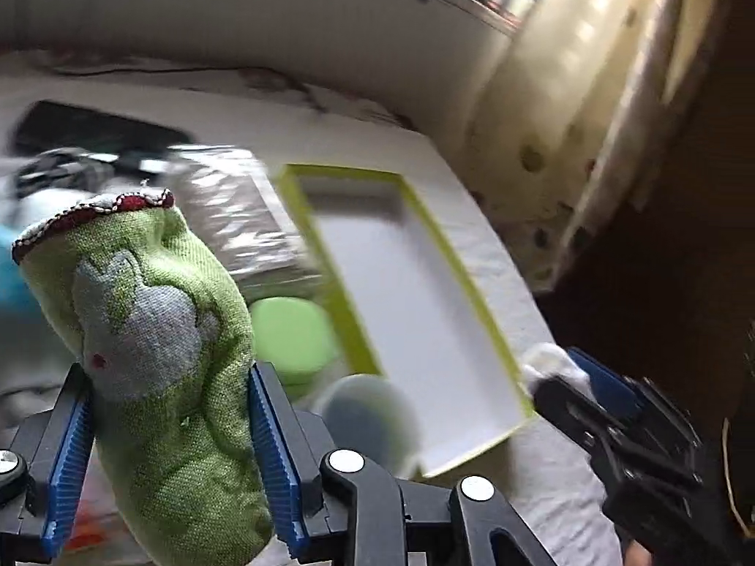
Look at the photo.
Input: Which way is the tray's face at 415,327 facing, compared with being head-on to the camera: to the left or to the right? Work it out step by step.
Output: Normal (right, down, forward): x=0.51, y=-0.57, z=-0.64
Result: Right
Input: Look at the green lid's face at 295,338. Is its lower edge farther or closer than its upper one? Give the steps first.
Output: Normal (right, down, forward): x=0.51, y=-0.58, z=-0.64
Result: Closer
